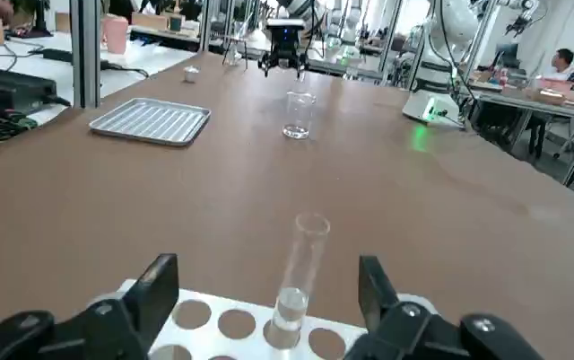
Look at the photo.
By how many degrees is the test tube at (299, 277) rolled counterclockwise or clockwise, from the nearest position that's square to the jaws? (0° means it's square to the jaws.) 12 deg clockwise.
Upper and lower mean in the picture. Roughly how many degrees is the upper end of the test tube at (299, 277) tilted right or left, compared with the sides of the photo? 16 deg right.
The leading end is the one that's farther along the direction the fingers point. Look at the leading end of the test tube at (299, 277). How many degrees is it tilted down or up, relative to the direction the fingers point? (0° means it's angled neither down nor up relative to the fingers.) 73 deg down.
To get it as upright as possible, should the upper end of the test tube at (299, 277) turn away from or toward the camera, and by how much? Turn it 3 deg away from the camera.
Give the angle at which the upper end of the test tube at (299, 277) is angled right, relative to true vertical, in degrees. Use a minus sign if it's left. 2
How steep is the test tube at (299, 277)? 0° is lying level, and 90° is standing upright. 87 deg.
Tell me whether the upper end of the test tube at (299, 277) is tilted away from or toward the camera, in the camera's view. Toward.
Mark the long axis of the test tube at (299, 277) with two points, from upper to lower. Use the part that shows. (317, 213) and (279, 349)
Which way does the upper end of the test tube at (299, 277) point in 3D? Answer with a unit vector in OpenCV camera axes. (0.19, -0.85, -0.48)
